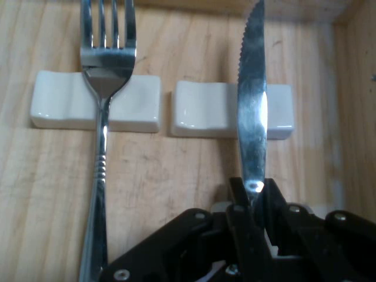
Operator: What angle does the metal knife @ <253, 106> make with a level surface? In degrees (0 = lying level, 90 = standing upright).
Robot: 10 degrees
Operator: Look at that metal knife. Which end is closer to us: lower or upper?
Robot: the lower end
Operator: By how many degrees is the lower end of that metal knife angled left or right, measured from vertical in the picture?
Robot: right by 2 degrees
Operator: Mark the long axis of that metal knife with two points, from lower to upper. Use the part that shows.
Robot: <256, 206> and <250, 0>
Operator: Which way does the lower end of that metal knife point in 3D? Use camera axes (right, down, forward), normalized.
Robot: x=0.00, y=0.99, z=-0.16
